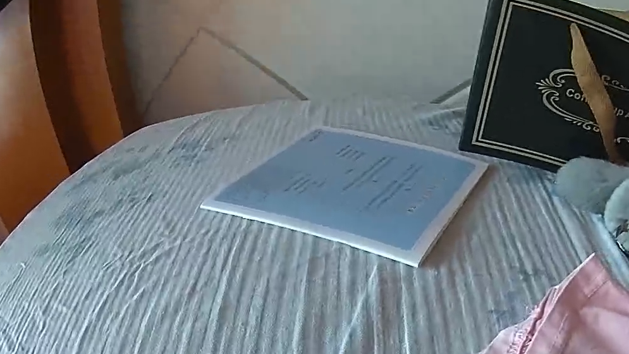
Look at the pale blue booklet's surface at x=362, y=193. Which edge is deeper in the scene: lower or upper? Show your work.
Normal (right, down, forward): [-0.08, -0.87, -0.48]
Result: Upper.
